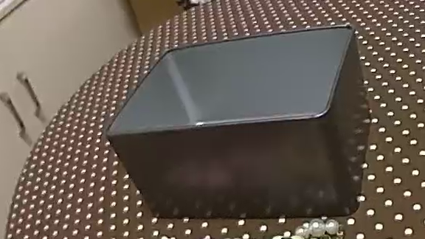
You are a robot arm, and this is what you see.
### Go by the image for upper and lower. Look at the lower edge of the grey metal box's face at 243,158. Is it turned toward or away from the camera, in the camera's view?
Away

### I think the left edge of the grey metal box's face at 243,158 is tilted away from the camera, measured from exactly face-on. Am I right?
Yes

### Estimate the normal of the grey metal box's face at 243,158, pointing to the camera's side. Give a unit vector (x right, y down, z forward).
x=-0.36, y=0.61, z=-0.71

